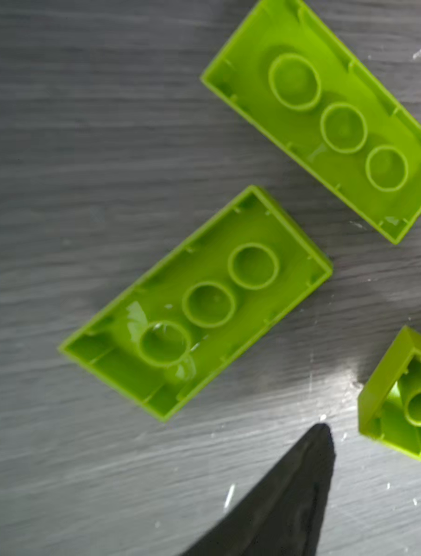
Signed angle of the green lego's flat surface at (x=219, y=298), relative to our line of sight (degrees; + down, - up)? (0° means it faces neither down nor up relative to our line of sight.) 19
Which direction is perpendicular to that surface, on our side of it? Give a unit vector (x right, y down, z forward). (-0.33, 0.26, -0.90)
